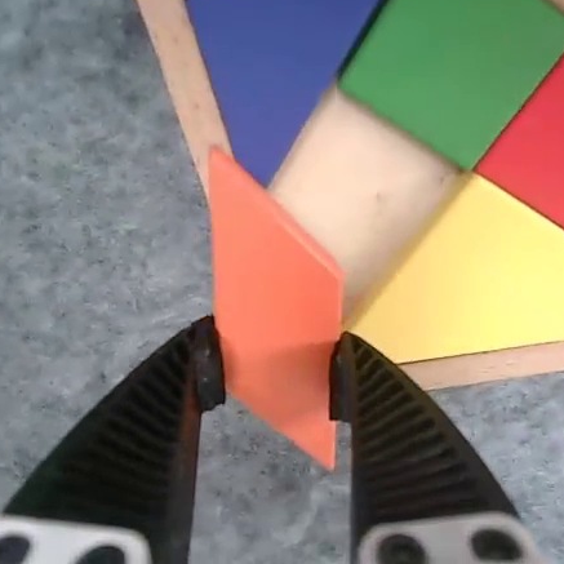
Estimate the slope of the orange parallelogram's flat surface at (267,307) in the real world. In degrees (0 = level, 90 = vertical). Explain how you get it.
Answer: Normal (right, down, forward): [-0.24, 0.50, -0.83]
Up: [-0.07, 0.49, -0.87]
Result: 10 degrees
